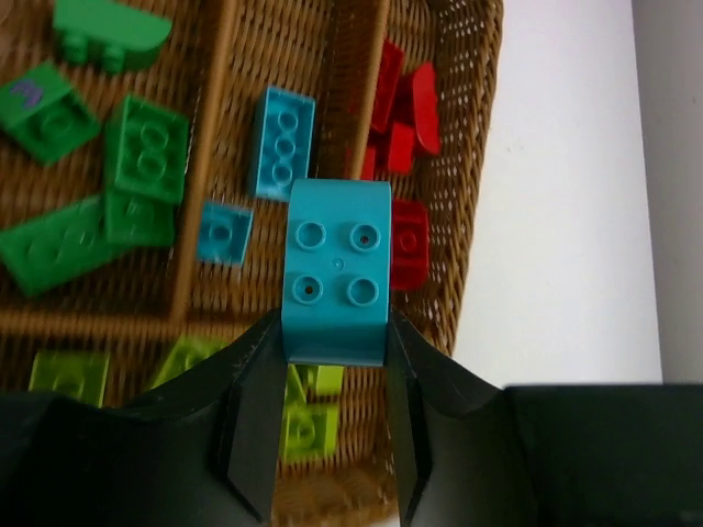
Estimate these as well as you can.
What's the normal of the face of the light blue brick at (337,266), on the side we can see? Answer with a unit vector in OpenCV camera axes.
x=-0.04, y=-0.13, z=-0.99
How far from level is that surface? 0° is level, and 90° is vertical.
38°
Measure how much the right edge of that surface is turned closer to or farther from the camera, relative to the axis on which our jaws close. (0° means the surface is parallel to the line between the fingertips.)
2° closer to the camera
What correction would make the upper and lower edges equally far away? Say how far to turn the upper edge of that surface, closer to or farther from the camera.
turn it 7° closer to the camera
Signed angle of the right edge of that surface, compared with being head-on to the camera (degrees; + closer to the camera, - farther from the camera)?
4
